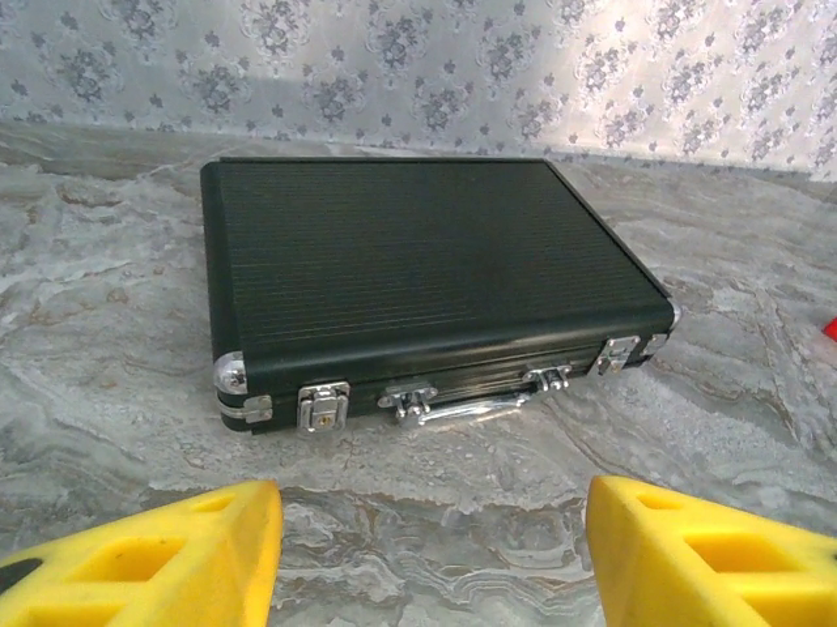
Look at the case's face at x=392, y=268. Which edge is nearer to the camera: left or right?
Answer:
left
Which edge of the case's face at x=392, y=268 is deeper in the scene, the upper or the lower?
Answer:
upper
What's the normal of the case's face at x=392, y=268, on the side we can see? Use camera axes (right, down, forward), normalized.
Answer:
(0.17, -0.68, -0.71)
